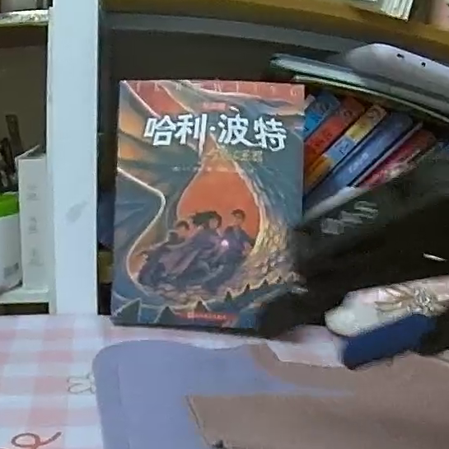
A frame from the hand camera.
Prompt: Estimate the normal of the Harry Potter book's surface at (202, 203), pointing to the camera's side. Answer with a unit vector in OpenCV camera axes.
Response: x=-0.06, y=-0.10, z=-0.99

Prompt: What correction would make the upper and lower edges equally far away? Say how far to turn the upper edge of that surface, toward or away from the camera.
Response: Turn it toward the camera by 8 degrees

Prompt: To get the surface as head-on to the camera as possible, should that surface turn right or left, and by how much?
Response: Turn it right by 6 degrees

